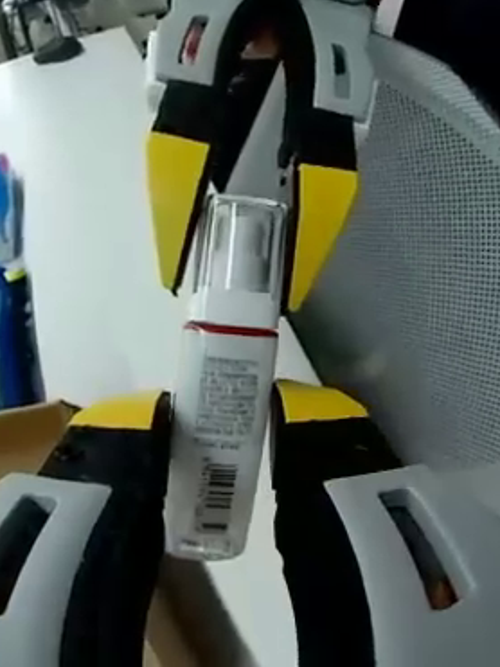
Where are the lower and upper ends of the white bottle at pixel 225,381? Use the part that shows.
200,559 and 244,197
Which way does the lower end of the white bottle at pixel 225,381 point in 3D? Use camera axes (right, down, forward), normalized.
[-0.10, 0.99, -0.03]
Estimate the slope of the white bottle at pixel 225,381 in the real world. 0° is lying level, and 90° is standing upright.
21 deg
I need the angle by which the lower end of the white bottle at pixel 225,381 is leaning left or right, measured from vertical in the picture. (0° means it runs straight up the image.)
left by 7 deg
